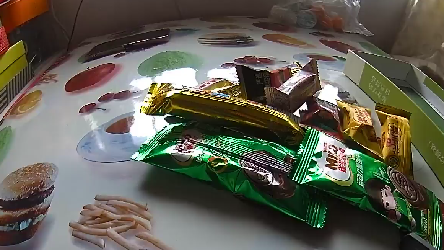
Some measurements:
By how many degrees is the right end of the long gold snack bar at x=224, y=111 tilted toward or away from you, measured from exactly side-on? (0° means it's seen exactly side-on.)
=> toward me by 6 degrees
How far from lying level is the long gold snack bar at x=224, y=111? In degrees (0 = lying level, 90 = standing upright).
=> 10 degrees
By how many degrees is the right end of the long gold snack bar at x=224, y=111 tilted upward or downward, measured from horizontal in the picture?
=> downward by 15 degrees
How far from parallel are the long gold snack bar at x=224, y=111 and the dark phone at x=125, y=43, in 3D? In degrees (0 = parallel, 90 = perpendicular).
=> 24 degrees
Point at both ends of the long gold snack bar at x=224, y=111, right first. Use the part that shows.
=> x=303, y=135 and x=144, y=93
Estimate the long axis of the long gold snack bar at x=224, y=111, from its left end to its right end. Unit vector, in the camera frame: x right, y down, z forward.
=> x=0.96, y=0.26, z=-0.08
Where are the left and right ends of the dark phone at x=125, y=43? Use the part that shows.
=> x=82, y=56 and x=170, y=34
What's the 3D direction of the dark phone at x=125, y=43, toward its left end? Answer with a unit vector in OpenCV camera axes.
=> x=-0.99, y=0.11, z=-0.09
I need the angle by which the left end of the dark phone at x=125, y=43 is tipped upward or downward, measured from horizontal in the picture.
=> downward by 14 degrees
